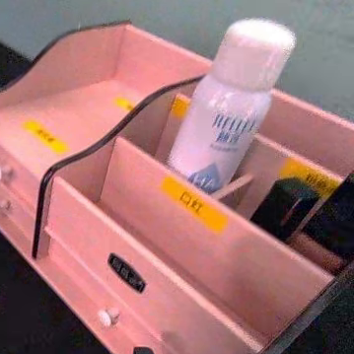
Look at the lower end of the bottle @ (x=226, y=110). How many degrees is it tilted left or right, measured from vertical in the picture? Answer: left by 25 degrees
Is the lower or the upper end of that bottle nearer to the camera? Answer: the upper end
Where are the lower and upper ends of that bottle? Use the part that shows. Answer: (x=191, y=186) and (x=269, y=20)
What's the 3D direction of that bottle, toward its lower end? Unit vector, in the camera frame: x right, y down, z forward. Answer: (-0.33, 0.83, 0.45)
